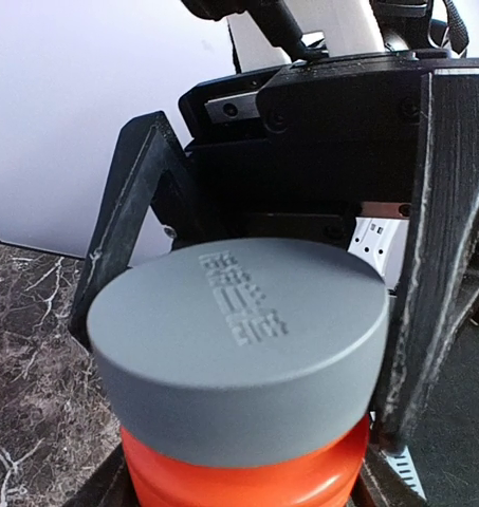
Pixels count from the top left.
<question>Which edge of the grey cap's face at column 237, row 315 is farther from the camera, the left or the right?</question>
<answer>the left edge</answer>
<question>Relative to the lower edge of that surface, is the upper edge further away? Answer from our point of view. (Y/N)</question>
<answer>Y</answer>
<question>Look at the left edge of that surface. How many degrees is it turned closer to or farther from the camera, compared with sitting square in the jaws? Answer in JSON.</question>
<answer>{"direction": "farther", "degrees": 4}</answer>
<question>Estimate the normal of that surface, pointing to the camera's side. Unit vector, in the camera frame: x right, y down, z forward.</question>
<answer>[-0.09, -0.92, -0.37]</answer>
